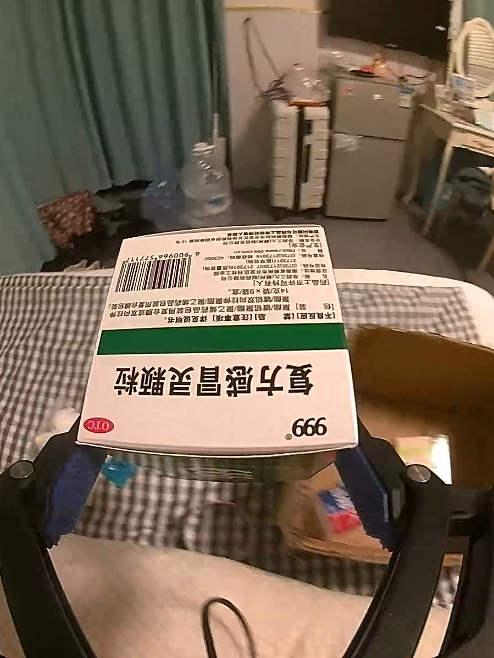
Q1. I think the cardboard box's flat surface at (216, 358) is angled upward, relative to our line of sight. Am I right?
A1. Yes

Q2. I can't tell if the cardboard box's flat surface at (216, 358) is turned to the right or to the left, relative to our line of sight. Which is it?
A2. To the left

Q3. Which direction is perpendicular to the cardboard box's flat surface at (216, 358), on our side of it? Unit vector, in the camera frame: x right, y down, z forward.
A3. x=-0.07, y=-0.45, z=-0.89

